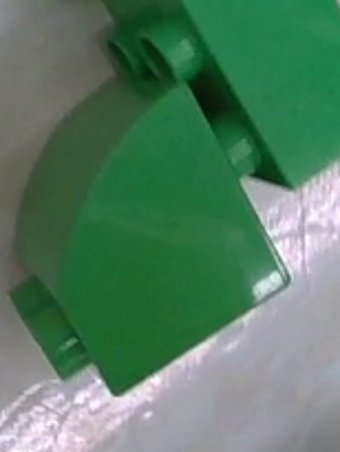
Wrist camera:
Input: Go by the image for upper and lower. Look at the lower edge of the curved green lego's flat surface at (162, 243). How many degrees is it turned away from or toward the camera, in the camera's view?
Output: 11° away.
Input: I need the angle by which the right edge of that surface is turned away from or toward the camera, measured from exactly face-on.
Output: 19° away.
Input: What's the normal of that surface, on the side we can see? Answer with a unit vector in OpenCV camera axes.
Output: [0.33, 0.16, -0.93]
